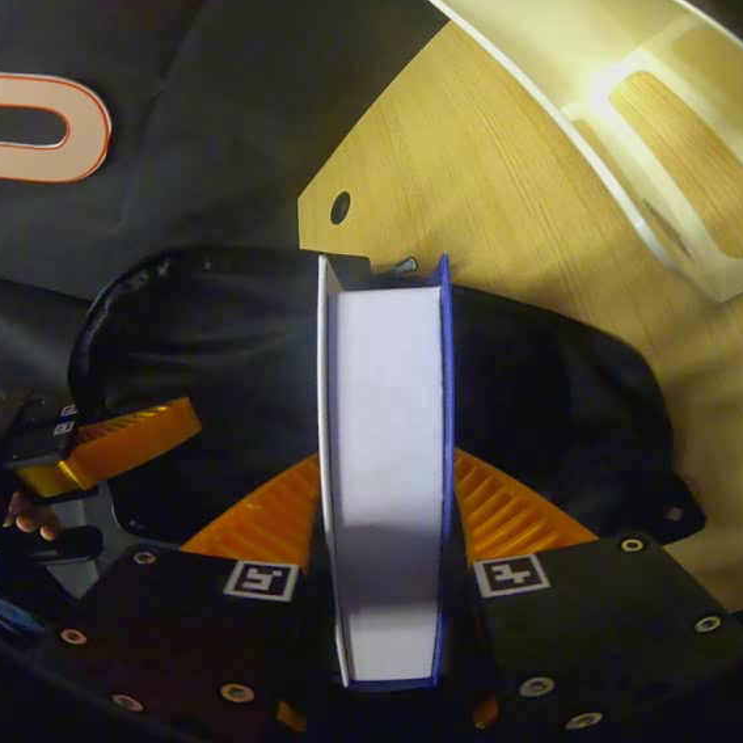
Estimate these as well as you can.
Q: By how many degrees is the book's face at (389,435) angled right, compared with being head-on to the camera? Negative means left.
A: -3
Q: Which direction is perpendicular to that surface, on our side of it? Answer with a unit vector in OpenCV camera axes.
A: [-0.10, -0.04, -0.99]
